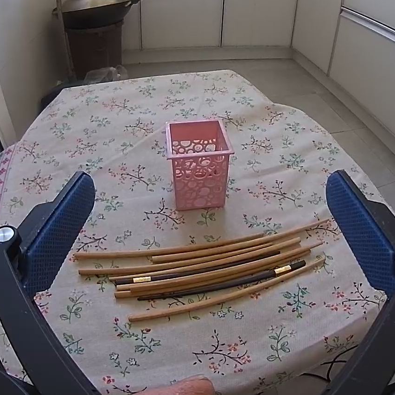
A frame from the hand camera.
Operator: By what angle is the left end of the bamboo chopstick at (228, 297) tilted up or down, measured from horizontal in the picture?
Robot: Down by 17 degrees
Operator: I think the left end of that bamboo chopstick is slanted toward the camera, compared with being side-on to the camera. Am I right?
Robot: Yes
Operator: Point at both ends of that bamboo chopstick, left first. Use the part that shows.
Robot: (127, 318) and (324, 259)
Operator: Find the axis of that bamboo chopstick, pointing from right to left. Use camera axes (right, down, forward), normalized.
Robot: x=-0.96, y=0.21, z=-0.19
